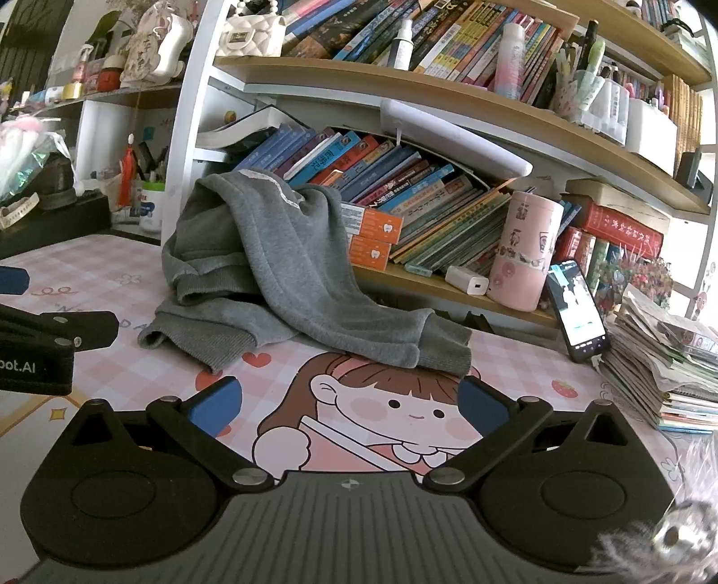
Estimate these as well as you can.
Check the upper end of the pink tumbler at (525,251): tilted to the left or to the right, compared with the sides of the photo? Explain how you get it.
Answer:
Ends: upper (537,195); lower (509,307)
Result: to the right
